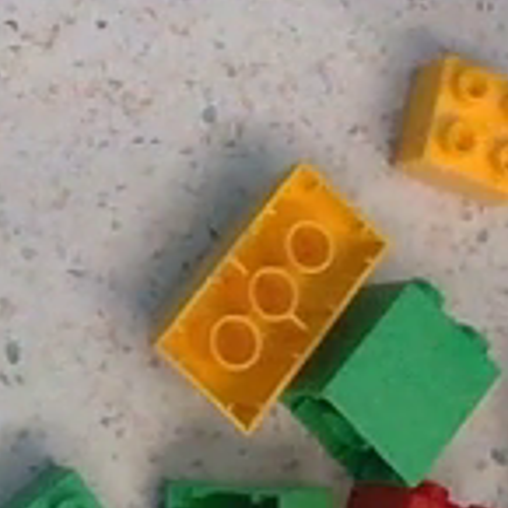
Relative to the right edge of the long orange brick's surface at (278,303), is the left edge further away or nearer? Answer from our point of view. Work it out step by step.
Normal (right, down, forward): x=0.34, y=-0.12, z=-0.93
Result: Nearer
